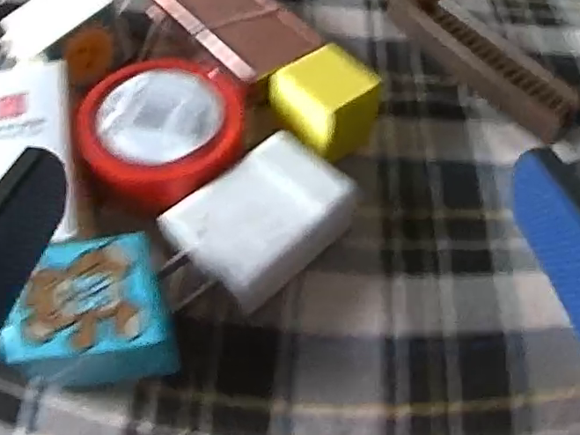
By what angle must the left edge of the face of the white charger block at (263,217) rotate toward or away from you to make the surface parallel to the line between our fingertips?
Turn it away from me by 2 degrees.
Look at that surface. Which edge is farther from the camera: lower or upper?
Upper.
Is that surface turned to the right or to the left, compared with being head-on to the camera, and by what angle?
Right by 1 degree.
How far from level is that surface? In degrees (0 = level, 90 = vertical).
2 degrees.
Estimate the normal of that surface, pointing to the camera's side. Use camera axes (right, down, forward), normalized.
x=0.05, y=-0.48, z=-0.88
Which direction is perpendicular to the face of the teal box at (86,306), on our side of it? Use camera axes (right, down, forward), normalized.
x=0.06, y=-0.50, z=-0.86
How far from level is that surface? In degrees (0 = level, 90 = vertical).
0 degrees.
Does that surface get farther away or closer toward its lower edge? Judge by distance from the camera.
Closer.
